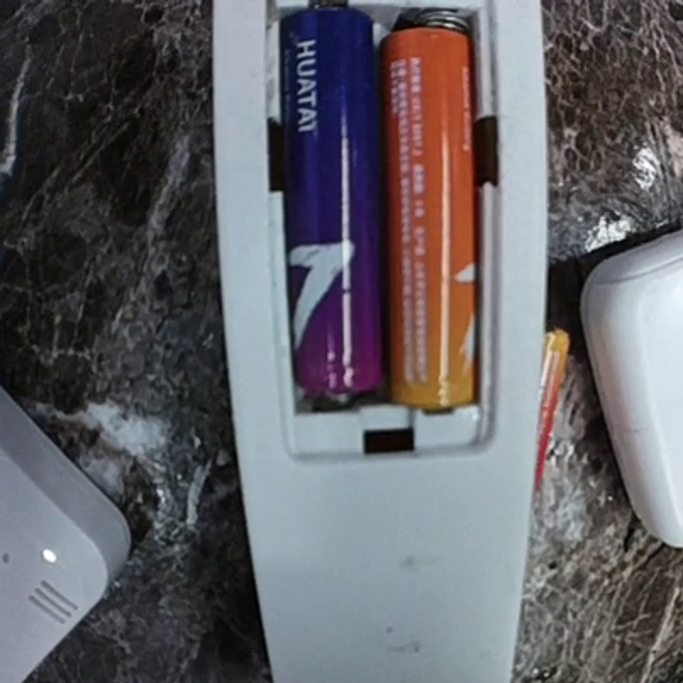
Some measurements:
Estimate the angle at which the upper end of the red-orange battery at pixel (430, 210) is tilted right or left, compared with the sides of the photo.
2 deg left.

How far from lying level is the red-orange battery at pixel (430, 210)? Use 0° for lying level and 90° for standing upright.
6 deg.

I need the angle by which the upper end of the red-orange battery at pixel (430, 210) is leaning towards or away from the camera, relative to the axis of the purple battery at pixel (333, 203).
0 deg.

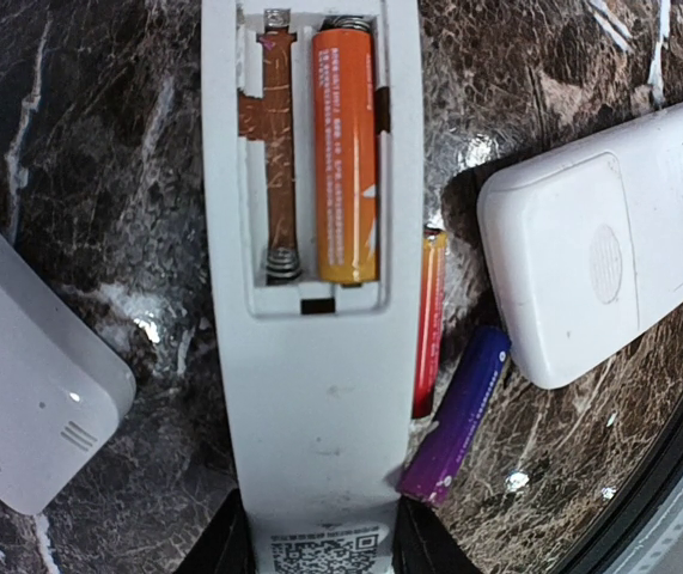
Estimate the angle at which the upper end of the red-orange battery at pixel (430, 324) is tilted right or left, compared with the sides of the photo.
4 deg right.

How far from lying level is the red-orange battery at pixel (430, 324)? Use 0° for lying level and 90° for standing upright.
4 deg.

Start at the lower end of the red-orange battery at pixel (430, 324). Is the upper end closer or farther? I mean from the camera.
Closer.

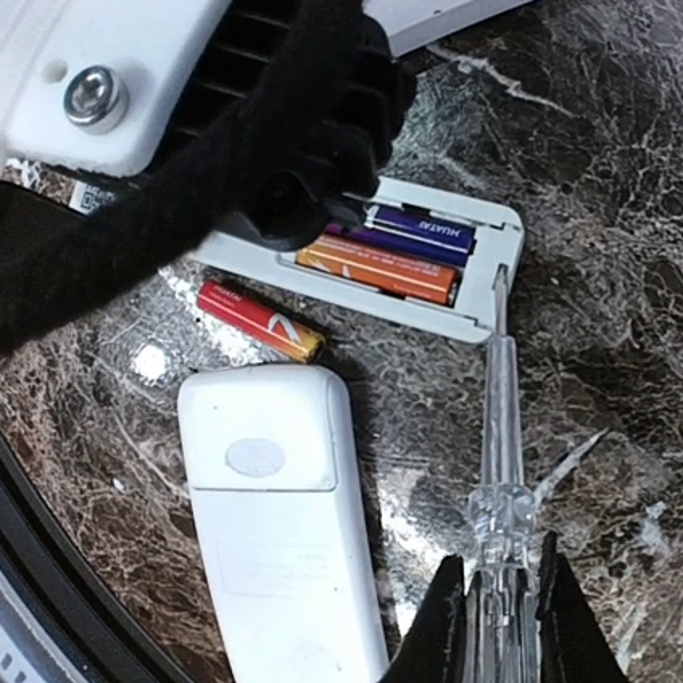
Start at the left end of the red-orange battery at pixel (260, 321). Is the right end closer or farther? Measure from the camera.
Closer.

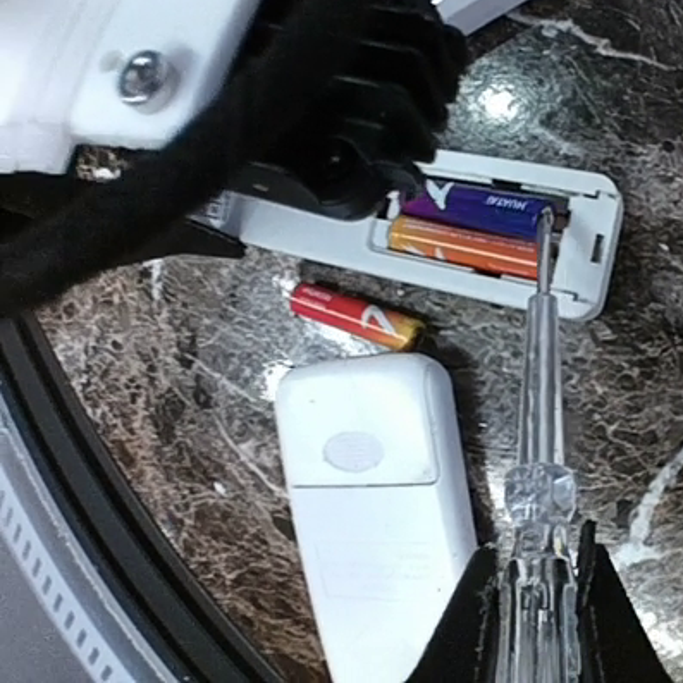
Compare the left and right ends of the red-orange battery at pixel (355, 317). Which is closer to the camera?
Right.

